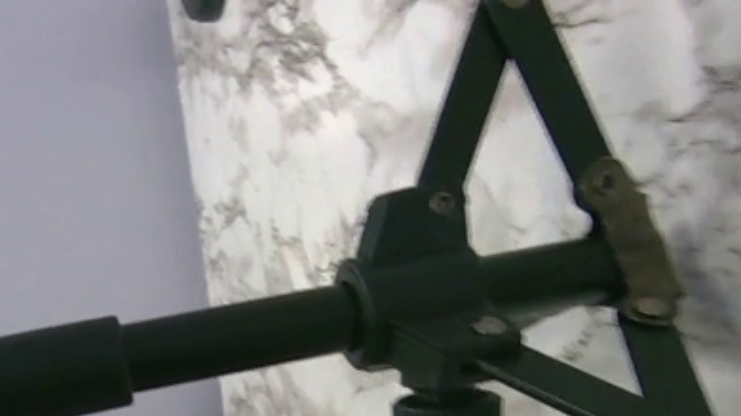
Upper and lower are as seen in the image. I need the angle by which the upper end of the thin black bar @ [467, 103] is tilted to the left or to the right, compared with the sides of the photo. right by 17°
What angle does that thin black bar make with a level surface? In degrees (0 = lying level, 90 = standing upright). 29°
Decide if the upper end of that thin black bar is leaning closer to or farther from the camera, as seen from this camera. farther
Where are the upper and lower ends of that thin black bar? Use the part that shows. [497, 6] and [440, 190]
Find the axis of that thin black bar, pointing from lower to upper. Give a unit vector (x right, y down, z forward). (0.24, -0.89, 0.38)
